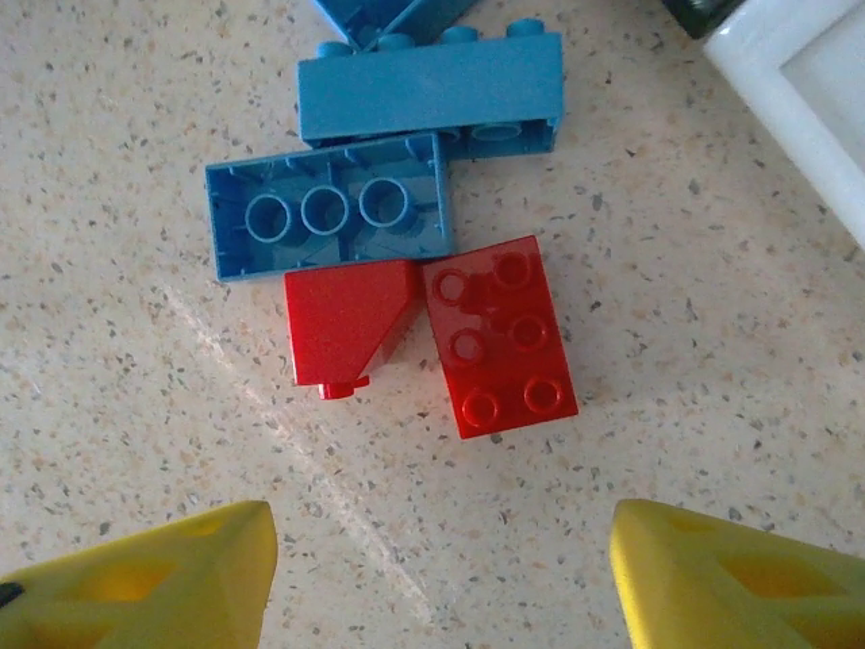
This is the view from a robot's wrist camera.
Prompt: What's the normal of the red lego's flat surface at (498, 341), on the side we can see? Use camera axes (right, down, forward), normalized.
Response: x=-0.14, y=0.03, z=-0.99

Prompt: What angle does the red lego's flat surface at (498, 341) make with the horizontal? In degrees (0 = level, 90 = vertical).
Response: 1°.

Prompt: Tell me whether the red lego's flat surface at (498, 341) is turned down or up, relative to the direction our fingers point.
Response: Up.

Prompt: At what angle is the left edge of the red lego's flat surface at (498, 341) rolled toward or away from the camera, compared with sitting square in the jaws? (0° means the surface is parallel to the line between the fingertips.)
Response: Away by 7°.

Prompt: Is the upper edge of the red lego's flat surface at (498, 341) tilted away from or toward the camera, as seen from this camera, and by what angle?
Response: Toward by 3°.

